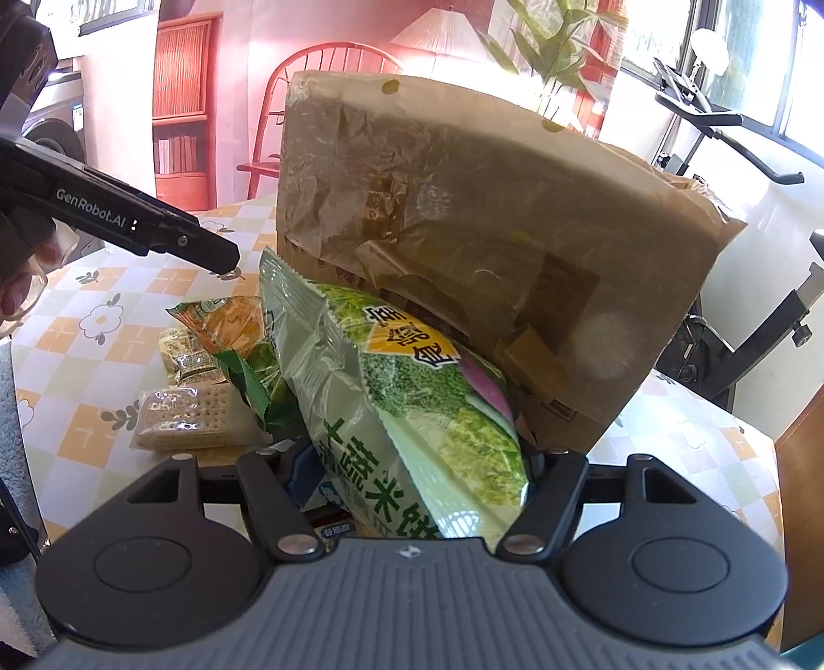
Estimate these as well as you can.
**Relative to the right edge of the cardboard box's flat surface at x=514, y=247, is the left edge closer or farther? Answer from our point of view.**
Farther

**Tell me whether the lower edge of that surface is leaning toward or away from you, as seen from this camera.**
Away

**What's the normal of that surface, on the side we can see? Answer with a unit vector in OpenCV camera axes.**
[-0.60, 0.41, -0.69]

